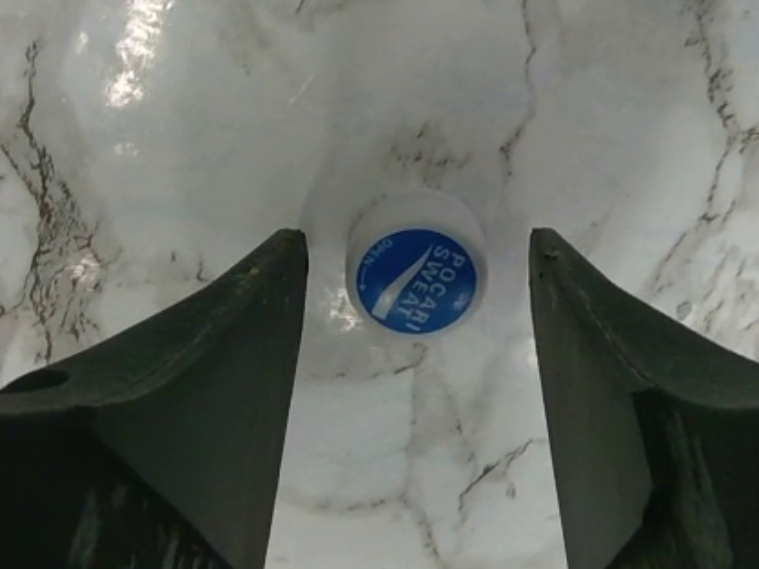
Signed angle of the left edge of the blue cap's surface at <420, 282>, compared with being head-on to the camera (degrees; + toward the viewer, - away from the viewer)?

-2

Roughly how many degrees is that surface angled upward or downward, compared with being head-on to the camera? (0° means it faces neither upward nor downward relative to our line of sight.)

33° downward

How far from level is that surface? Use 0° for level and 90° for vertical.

5°

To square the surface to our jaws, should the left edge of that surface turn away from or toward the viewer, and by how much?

0°

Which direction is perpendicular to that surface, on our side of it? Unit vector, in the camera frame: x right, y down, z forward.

x=-0.08, y=0.55, z=-0.83

